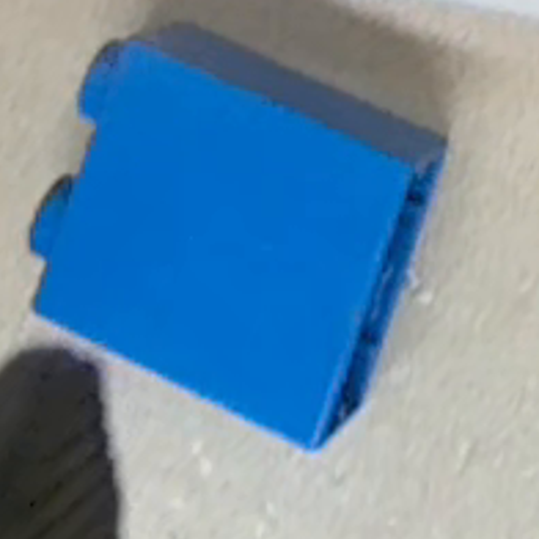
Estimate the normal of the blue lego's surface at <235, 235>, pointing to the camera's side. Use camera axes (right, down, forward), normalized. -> x=-0.33, y=0.21, z=-0.92
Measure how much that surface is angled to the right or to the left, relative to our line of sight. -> 21 degrees left
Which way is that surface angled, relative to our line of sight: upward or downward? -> down
